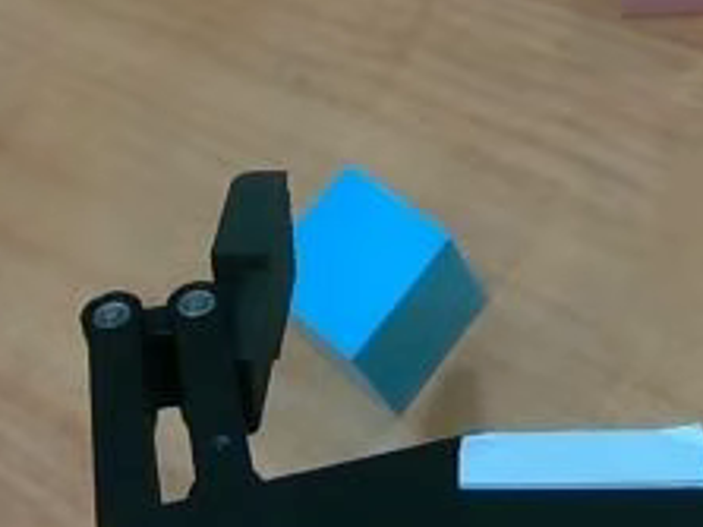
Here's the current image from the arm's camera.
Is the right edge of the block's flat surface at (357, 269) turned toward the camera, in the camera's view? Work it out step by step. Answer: Normal (right, down, forward): (-0.32, -0.42, -0.85)
Result: Yes.
